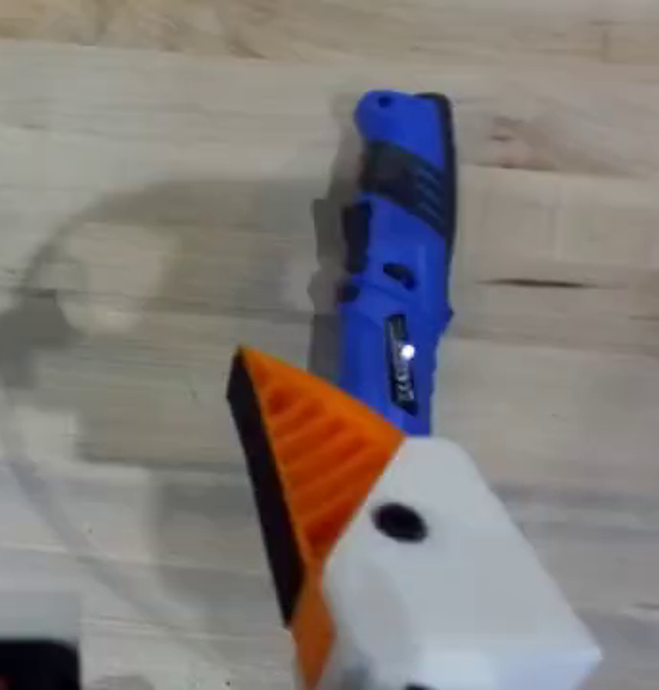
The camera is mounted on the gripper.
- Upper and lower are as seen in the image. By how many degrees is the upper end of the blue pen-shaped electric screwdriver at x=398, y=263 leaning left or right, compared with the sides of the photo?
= Right by 5°.
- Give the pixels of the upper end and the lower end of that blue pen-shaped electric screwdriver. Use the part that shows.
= x=413, y=87 and x=383, y=430
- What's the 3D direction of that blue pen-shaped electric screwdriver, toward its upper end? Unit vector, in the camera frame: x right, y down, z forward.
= (0.08, -1.00, -0.03)
